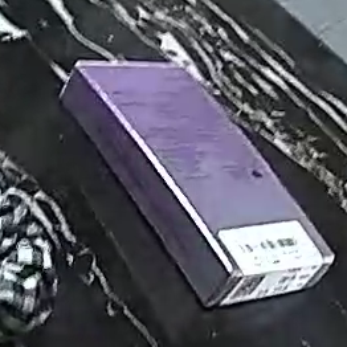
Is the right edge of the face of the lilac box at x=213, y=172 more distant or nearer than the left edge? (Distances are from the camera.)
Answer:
more distant
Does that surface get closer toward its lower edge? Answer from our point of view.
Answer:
yes
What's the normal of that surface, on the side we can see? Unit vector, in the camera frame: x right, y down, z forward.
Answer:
(0.46, -0.72, -0.52)
